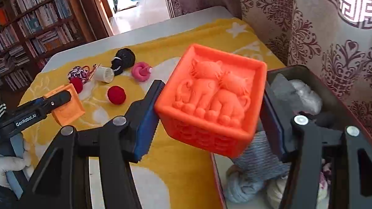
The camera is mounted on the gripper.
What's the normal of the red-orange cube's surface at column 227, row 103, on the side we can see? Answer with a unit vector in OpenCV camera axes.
x=-0.11, y=-0.49, z=-0.86

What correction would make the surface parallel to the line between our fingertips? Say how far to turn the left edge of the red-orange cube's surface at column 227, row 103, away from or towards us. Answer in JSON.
{"turn": "towards", "degrees": 1}

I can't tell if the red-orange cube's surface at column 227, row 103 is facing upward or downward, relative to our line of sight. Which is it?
up

